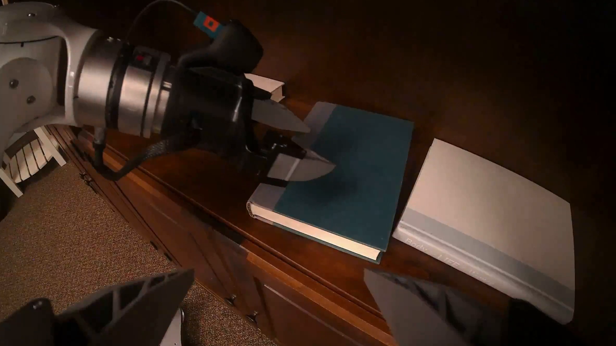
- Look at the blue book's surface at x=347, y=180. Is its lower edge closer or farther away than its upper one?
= Closer
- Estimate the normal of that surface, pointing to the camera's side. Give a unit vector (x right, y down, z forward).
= [0.03, -0.71, -0.71]
